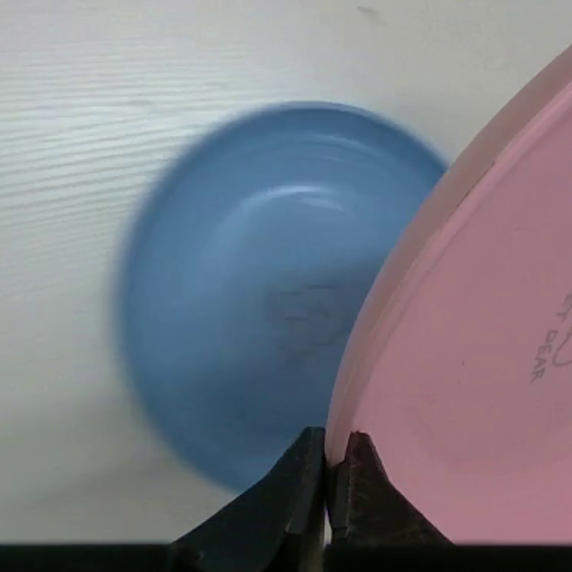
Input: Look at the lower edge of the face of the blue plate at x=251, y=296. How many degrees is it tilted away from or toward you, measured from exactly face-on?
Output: 1° away from me
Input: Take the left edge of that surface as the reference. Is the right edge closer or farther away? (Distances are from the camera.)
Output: farther away
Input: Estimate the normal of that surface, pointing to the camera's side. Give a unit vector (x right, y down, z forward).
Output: [0.23, 0.01, -0.97]
